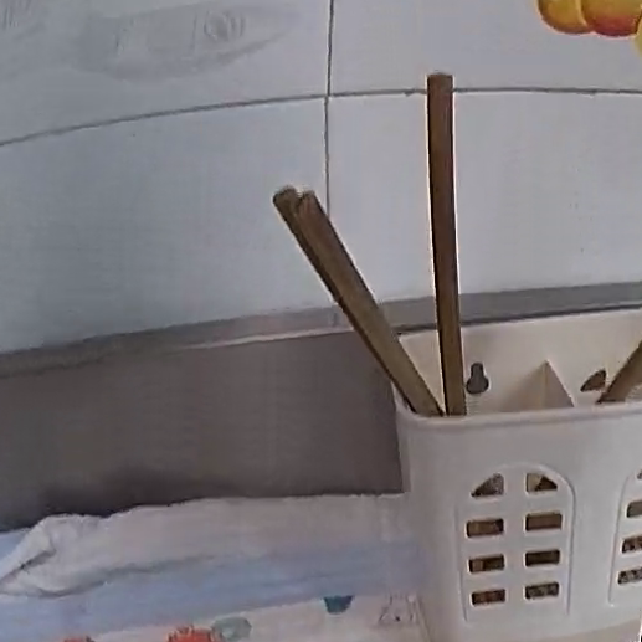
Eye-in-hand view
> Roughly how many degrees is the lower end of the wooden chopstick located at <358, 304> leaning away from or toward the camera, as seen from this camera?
away by 43°
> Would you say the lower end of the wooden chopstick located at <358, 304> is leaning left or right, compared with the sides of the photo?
right
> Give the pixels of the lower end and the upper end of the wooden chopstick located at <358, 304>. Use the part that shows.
<434, 420> and <286, 185>
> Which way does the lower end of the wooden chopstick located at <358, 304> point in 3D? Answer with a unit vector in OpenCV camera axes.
(0.45, 0.61, 0.65)
